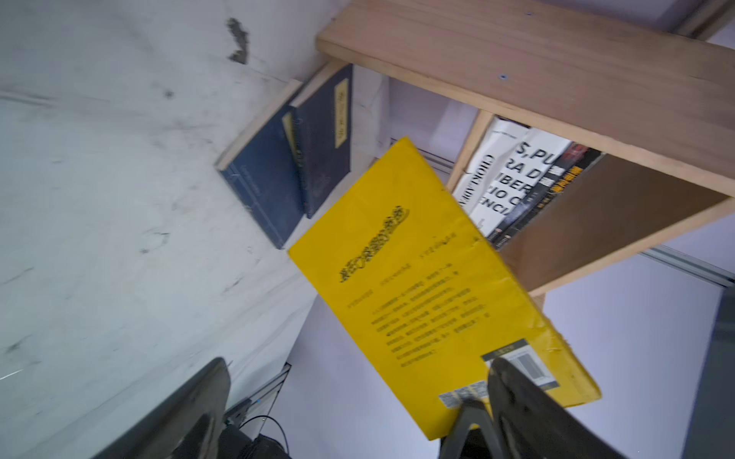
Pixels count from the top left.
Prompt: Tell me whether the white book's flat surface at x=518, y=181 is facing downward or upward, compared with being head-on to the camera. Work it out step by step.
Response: Normal (right, down, forward): (-0.47, 0.77, -0.43)
Result: Downward.

